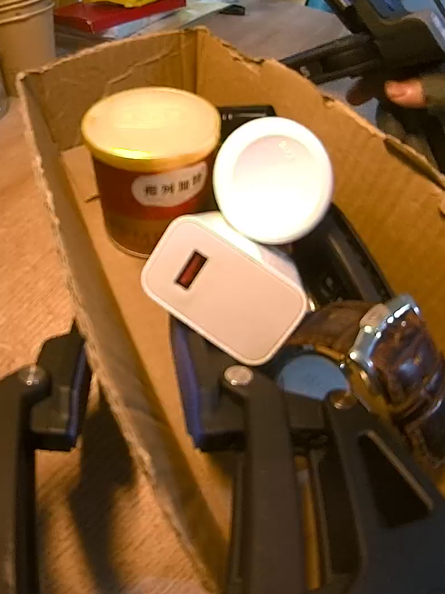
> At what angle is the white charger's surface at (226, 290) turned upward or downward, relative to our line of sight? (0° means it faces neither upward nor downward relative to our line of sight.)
Down by 14 deg
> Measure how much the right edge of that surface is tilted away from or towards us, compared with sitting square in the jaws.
Towards by 26 deg
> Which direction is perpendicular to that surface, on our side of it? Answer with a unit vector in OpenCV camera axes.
[-0.17, 0.25, -0.95]
